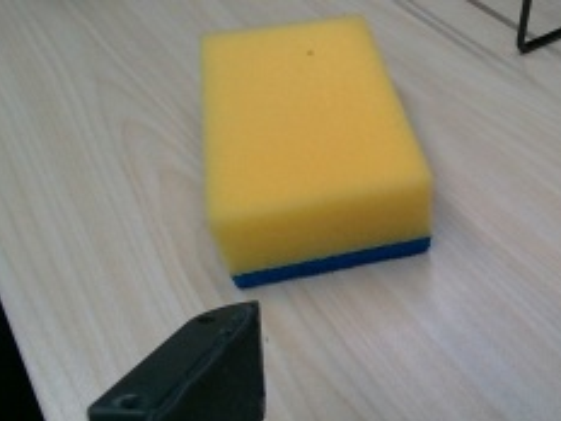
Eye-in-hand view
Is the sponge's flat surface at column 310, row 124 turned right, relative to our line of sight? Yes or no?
no
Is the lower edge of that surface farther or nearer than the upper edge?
nearer
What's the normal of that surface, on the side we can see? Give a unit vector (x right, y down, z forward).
[-0.20, -0.69, -0.70]
